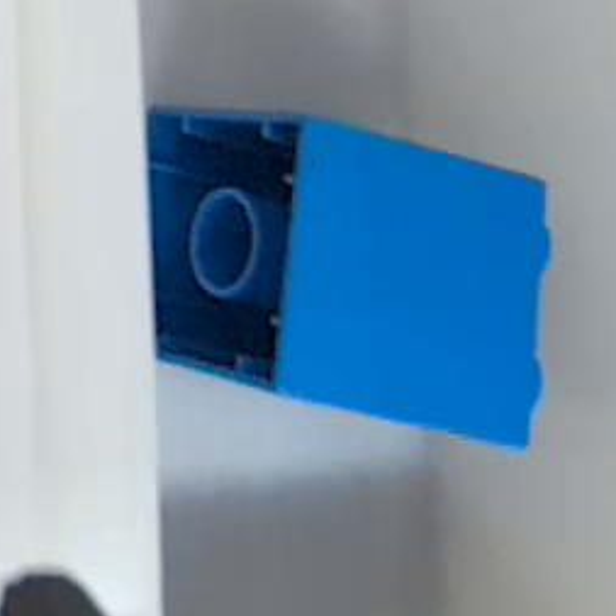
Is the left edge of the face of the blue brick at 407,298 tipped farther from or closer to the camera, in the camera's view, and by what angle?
closer by 43 degrees
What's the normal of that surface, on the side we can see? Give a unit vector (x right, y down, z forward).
x=0.64, y=0.11, z=-0.76
